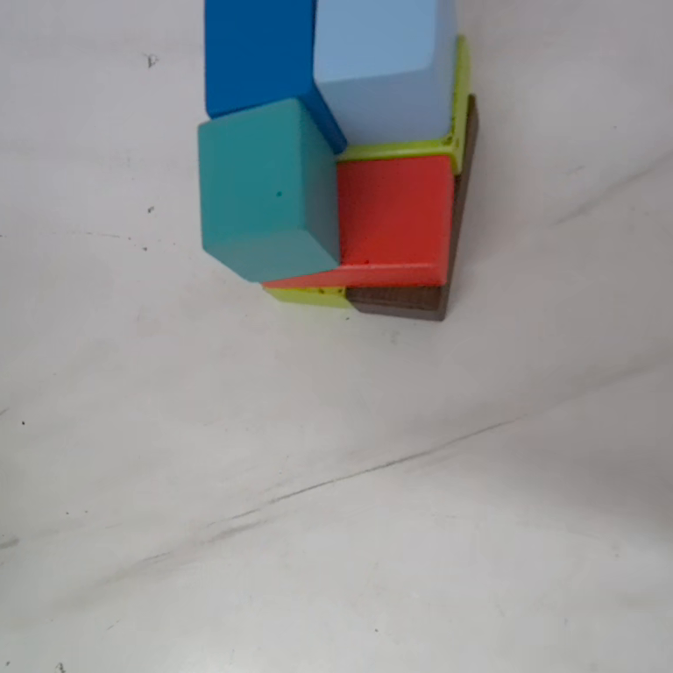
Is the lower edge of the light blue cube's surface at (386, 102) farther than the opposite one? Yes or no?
yes
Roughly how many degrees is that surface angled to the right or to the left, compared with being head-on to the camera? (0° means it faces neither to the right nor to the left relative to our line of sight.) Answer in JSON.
{"direction": "left", "degrees": 5}
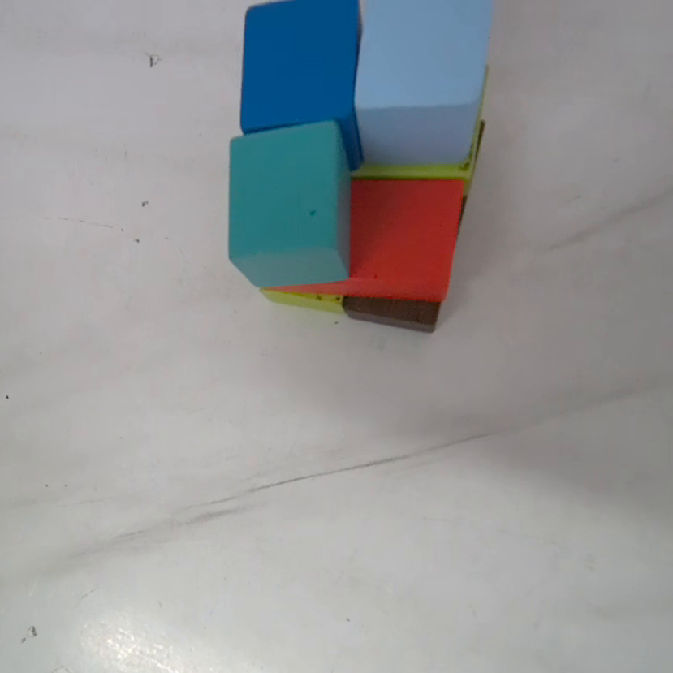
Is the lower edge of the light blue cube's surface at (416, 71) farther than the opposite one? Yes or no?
no
